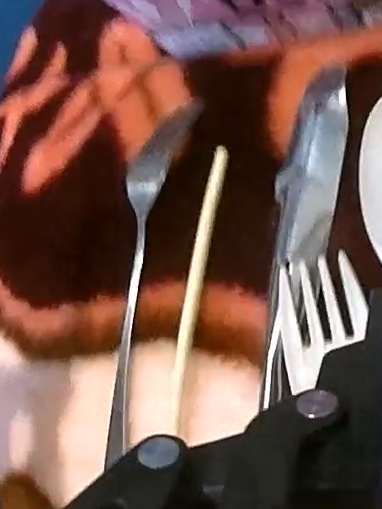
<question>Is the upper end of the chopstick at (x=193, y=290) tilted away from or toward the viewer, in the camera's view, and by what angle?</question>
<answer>3° away.</answer>
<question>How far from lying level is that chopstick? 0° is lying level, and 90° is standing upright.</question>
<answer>3°.</answer>
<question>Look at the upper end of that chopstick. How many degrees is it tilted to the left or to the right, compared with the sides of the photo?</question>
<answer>10° right.</answer>
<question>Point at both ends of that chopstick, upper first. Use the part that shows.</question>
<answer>(x=224, y=146) and (x=172, y=435)</answer>
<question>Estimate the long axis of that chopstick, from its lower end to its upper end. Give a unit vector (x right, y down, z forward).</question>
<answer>[0.21, -0.97, 0.12]</answer>
